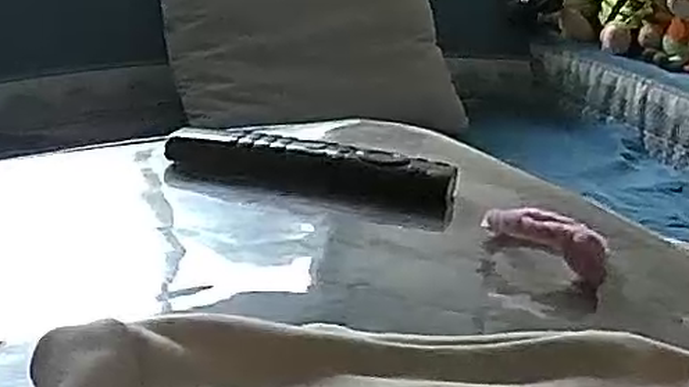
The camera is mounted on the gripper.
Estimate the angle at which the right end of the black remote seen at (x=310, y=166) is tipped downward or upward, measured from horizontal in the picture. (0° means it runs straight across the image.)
downward by 8 deg
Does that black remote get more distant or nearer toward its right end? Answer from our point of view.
nearer
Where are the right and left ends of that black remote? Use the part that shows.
(x=454, y=191) and (x=165, y=148)
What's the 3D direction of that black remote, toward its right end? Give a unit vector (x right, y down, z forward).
[0.97, 0.15, -0.19]
